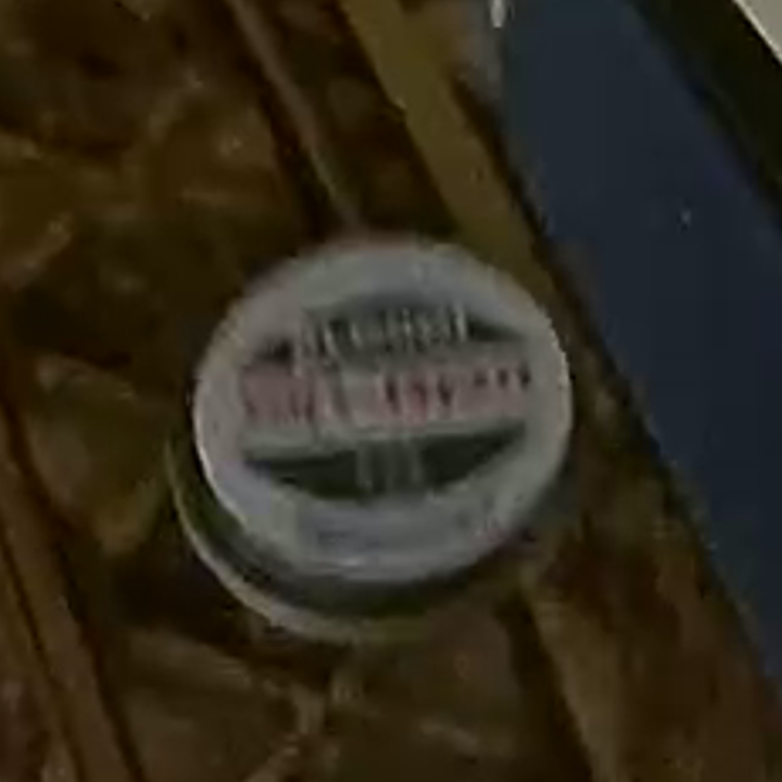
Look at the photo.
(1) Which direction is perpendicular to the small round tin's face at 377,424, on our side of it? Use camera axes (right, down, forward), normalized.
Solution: (0.07, -0.39, -0.92)
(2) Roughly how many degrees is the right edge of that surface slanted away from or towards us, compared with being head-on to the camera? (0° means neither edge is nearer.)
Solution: away from us by 4°
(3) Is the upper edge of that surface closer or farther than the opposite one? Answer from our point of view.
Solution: farther
